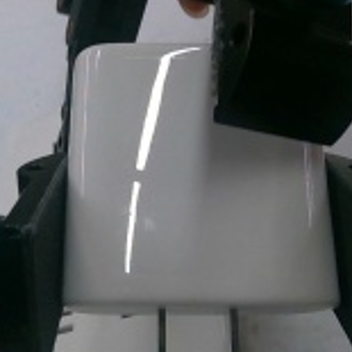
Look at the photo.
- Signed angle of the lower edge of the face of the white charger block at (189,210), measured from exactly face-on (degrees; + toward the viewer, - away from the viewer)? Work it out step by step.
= Normal (right, down, forward): (0.02, -0.25, -0.97)
Result: 10
